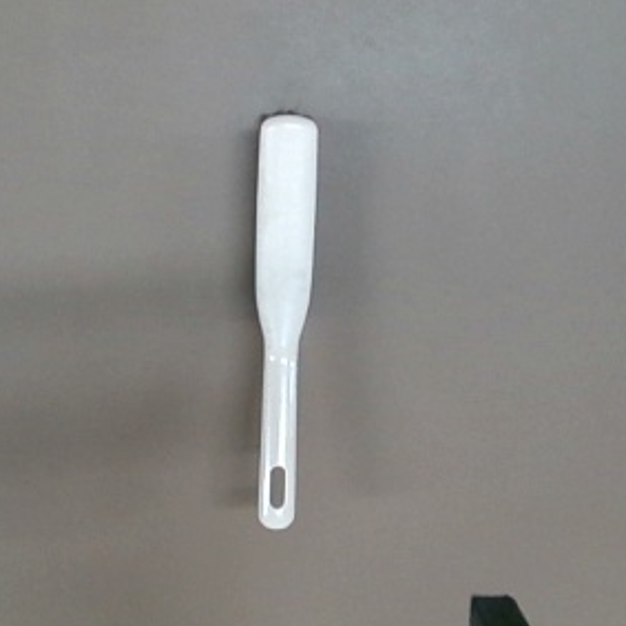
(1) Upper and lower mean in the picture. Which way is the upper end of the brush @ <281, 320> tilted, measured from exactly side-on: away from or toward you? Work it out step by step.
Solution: Ends: upper <285, 113>; lower <277, 529>
Axis, lower to upper (right, down, forward): x=0.03, y=-0.99, z=-0.17
Result: toward
